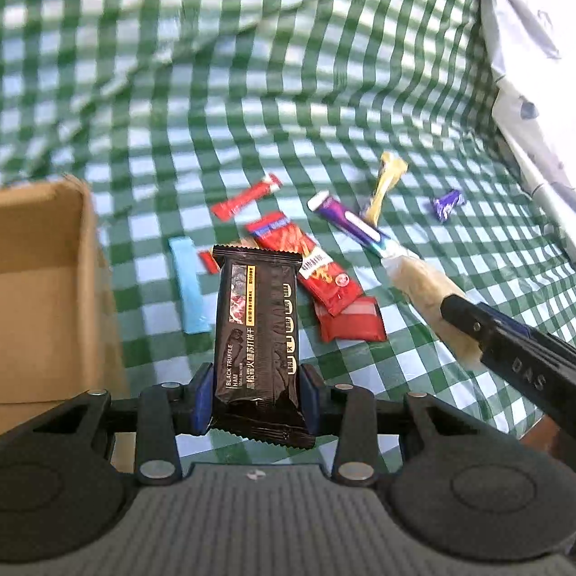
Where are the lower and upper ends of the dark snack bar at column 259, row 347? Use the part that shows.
column 258, row 451 and column 260, row 243

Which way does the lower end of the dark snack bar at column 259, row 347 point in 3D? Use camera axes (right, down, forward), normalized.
[0.04, 0.79, -0.61]

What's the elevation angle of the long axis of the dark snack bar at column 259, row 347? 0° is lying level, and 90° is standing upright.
9°

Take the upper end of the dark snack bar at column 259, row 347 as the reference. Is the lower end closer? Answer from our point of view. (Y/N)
Y

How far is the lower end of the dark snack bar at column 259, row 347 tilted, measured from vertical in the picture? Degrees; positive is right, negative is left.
-1

